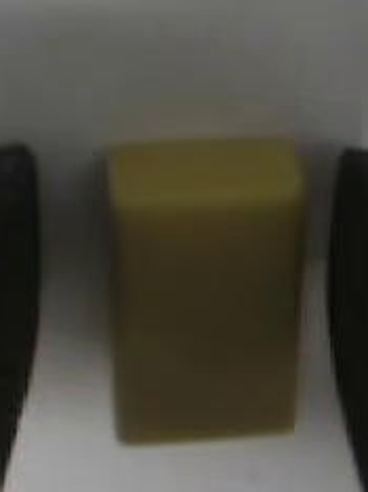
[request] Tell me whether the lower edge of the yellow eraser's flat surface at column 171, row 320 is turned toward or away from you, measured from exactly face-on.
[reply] away from me
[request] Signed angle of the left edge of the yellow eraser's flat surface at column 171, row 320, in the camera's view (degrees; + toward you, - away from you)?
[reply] 5
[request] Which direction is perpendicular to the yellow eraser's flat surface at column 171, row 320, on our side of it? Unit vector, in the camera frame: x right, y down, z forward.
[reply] x=0.08, y=0.54, z=-0.84
